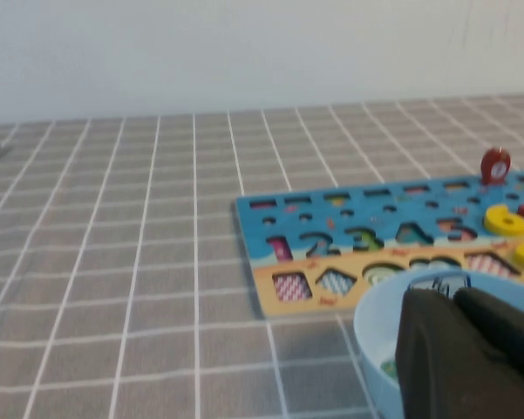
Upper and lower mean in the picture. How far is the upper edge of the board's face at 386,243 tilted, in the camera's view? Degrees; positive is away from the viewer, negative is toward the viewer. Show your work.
Normal (right, down, forward): [-0.03, -0.88, -0.48]
Result: 58
